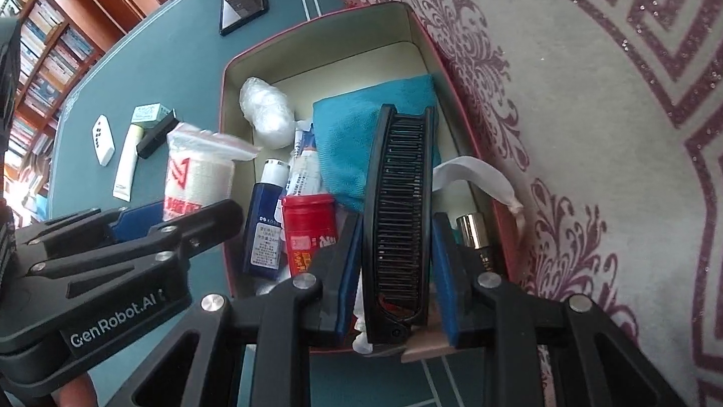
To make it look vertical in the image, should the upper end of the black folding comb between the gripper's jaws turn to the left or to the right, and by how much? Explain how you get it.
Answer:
Ends: upper (x=399, y=105); lower (x=395, y=345)
Result: Turn it left by 1 degree
